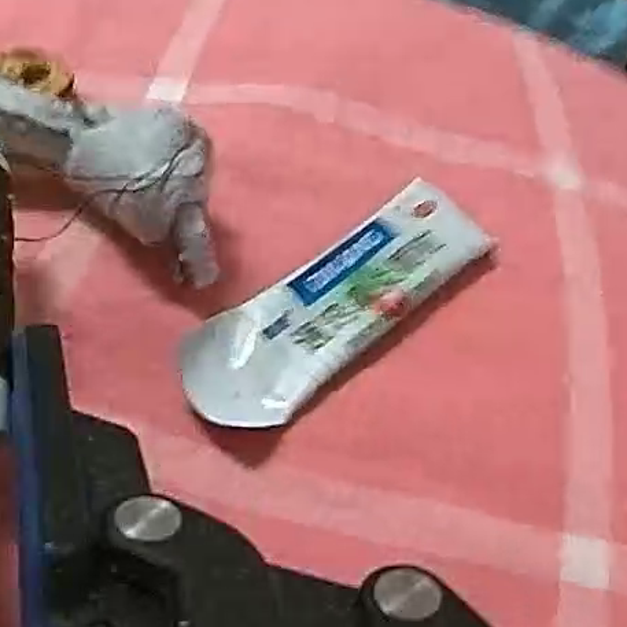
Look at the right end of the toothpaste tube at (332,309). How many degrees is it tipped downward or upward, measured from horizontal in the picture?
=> up by 38 degrees
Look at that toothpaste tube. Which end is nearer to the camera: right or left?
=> left
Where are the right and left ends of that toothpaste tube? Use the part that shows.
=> (462,199) and (195,411)
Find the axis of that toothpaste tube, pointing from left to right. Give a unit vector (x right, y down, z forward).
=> (0.66, -0.49, 0.57)
